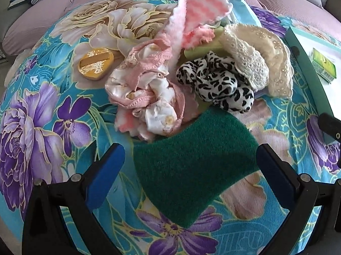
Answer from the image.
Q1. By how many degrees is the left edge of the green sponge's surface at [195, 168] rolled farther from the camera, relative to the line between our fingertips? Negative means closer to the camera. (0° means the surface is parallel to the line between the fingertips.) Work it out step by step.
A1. Normal (right, down, forward): x=-0.03, y=-0.42, z=-0.91
Line between the fingertips: x=0.99, y=0.01, z=-0.11
Result: -3

